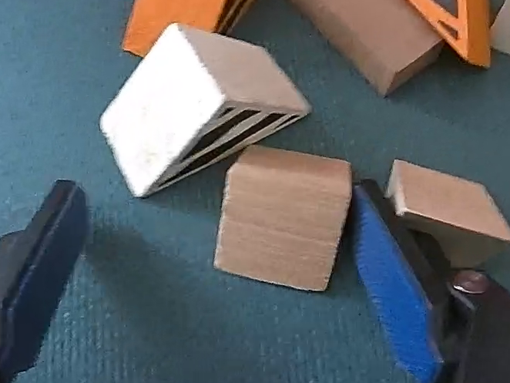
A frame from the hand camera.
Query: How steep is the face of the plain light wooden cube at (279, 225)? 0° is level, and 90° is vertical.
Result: 44°.
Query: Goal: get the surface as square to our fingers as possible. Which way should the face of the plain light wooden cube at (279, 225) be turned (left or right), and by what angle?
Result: Turn it 15° right.
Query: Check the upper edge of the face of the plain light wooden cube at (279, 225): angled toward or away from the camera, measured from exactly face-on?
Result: Toward the camera.
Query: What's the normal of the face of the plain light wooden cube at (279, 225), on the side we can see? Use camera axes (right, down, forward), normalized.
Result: [-0.17, 0.35, -0.92]
